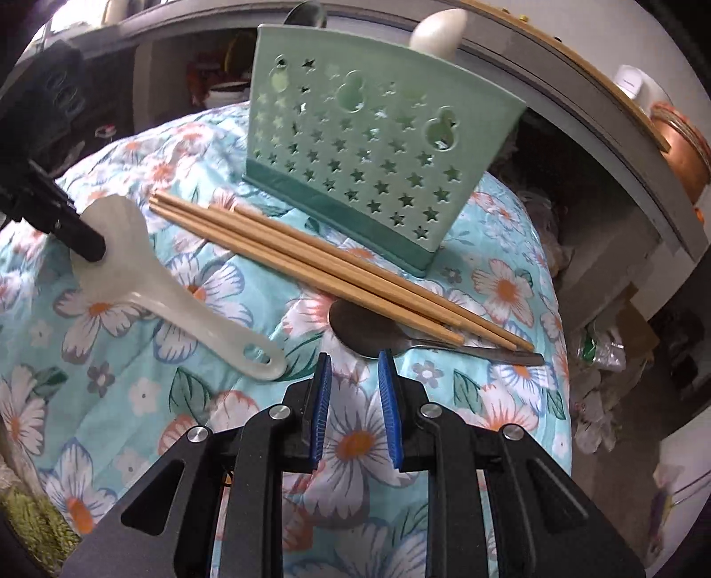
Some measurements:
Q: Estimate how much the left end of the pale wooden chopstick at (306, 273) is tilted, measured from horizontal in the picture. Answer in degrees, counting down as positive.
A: -24
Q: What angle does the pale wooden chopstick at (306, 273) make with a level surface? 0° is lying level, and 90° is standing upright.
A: 0°
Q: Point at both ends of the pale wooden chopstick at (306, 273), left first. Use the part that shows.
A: (150, 205) and (463, 342)
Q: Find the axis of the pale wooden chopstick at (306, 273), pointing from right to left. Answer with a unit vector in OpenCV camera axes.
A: (-0.92, -0.40, 0.01)
